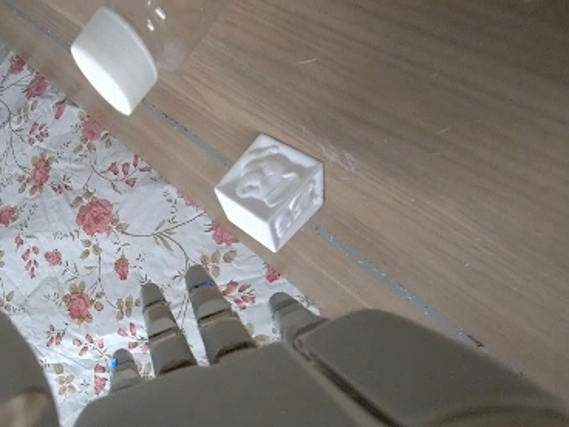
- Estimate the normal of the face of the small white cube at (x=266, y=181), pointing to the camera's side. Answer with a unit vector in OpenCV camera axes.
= x=-0.09, y=-0.45, z=-0.89
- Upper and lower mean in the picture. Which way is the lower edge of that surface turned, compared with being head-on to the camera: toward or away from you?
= Toward
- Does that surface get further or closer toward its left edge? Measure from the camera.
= Further
